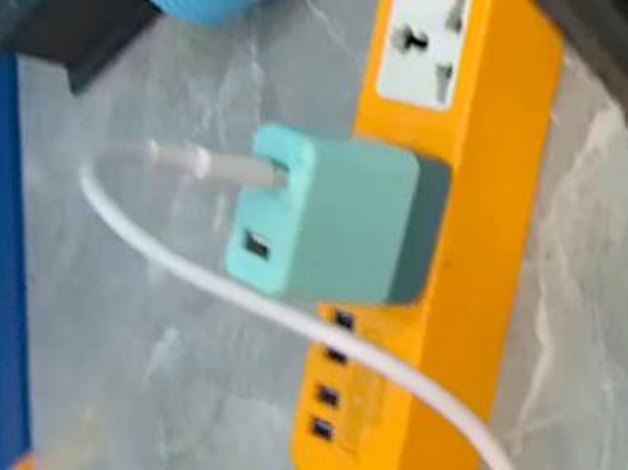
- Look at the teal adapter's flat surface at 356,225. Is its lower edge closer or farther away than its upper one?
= Farther away
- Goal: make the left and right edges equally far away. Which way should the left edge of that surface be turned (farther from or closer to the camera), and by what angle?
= Turn it farther from the camera by 34 degrees
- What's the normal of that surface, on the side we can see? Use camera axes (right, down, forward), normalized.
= x=0.51, y=0.24, z=-0.82
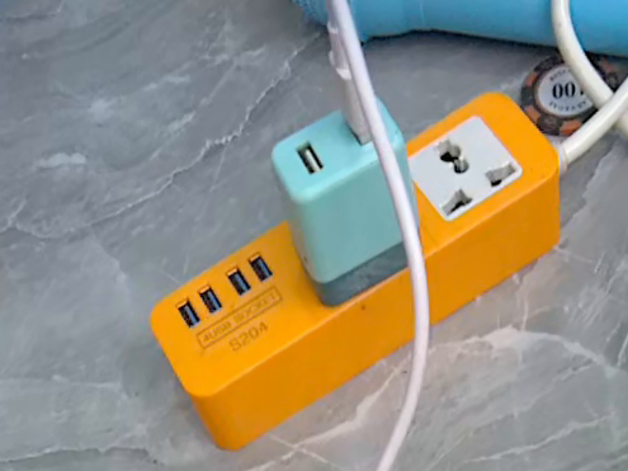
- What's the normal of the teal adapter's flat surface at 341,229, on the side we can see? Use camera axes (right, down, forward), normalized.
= x=0.35, y=0.57, z=-0.74
